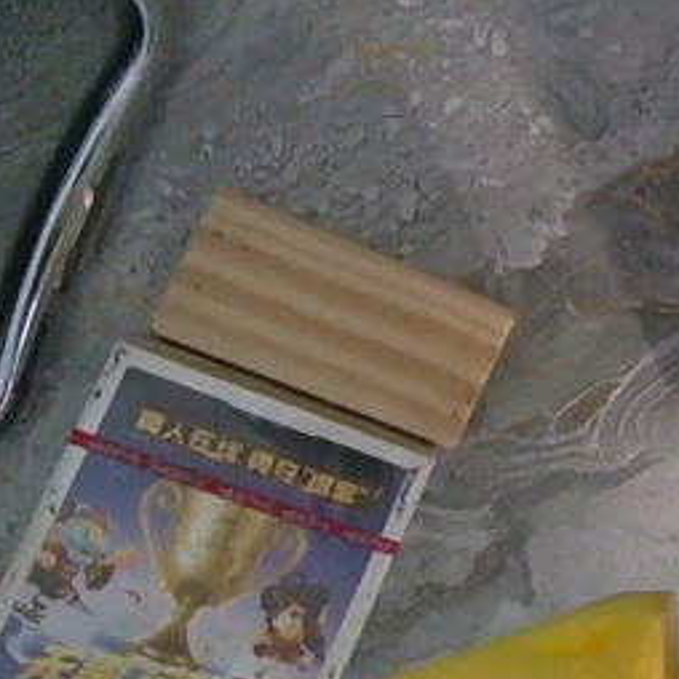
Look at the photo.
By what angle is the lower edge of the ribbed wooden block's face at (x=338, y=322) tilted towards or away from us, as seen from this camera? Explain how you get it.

Normal (right, down, forward): [-0.11, 0.08, -0.99]
Result: 4 degrees away

